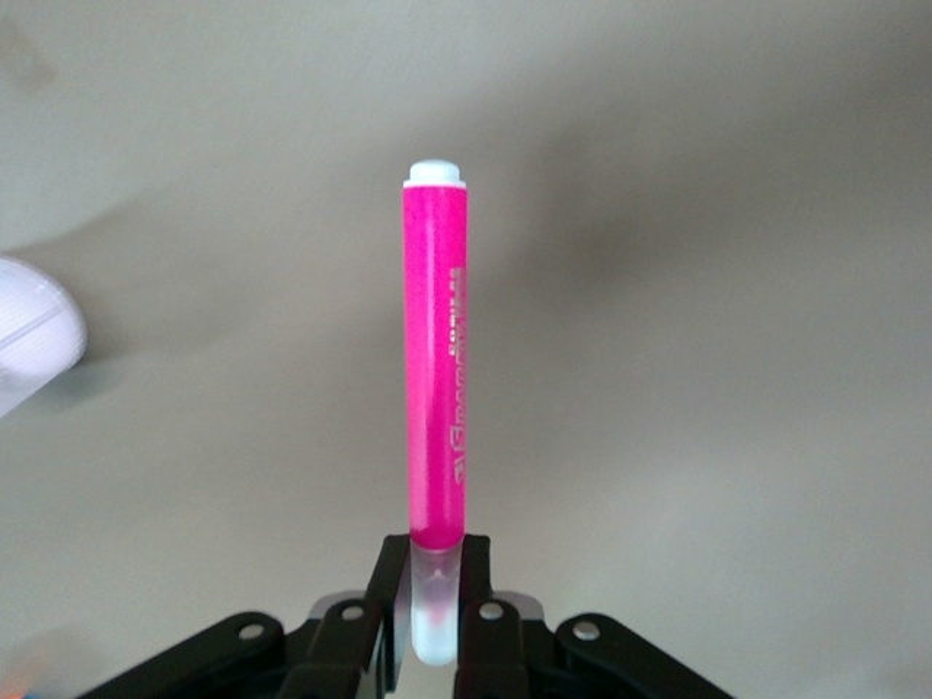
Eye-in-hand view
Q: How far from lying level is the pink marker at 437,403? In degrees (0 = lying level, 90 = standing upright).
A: 14 degrees
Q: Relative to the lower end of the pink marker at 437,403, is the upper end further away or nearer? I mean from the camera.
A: nearer
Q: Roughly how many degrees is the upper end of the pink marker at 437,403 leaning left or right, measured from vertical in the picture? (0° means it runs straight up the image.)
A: 0 degrees
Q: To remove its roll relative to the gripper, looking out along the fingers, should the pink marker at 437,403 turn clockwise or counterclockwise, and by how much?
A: turn it counterclockwise by 2 degrees
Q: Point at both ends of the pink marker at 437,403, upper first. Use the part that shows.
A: 435,160 and 439,663
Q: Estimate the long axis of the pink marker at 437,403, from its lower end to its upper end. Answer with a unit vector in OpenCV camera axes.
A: x=0.01, y=-0.96, z=-0.27
